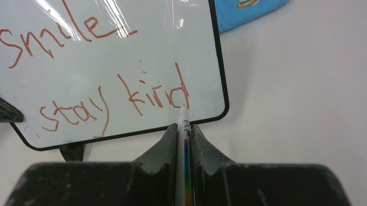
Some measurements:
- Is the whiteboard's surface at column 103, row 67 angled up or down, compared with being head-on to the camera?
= down
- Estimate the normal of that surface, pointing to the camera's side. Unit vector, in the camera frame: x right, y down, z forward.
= (-0.06, 0.44, -0.90)
